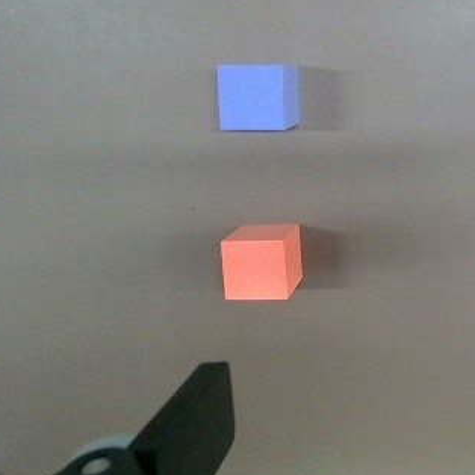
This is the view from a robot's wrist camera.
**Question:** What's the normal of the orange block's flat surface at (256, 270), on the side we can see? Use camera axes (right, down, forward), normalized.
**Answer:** (-0.33, 0.27, -0.90)

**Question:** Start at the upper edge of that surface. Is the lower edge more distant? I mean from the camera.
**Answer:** Yep

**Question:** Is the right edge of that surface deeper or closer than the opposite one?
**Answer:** Closer

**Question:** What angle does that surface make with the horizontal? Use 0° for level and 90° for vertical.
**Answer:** 1 degree

